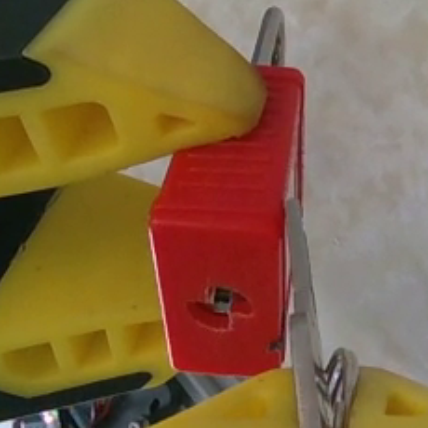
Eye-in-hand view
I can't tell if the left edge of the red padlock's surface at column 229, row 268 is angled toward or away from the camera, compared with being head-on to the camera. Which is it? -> away from the camera
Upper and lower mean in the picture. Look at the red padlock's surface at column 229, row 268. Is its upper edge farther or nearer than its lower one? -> nearer
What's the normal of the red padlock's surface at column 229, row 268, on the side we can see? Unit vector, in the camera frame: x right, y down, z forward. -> x=-0.16, y=0.69, z=-0.71
